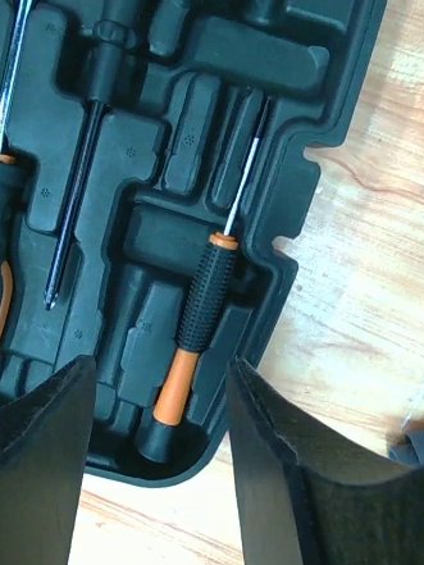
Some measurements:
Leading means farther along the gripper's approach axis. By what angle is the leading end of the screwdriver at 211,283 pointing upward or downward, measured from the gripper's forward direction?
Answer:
53 deg up
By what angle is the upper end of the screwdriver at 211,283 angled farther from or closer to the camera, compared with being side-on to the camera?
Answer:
10 deg closer
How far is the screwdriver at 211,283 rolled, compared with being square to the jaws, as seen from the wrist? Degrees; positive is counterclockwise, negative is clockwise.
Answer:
-21
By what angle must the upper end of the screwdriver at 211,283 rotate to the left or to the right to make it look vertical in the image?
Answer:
Turn it 18 deg left
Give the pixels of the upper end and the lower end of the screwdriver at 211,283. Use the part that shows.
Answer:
270,99 and 153,460
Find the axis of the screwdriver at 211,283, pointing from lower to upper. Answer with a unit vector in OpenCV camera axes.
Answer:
(0.30, -0.94, -0.15)
